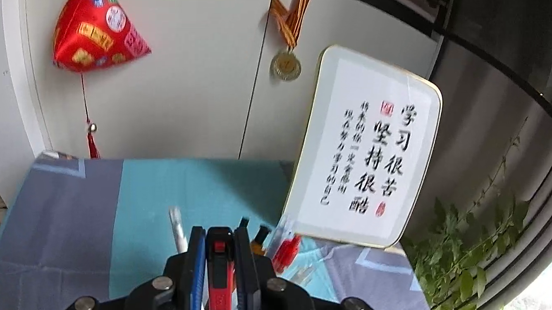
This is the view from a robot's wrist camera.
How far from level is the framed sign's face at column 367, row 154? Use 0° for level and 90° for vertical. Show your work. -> Normal (right, down, forward): (0.09, 0.20, -0.98)
Up: (0.27, -0.78, -0.57)
Result: 65 degrees
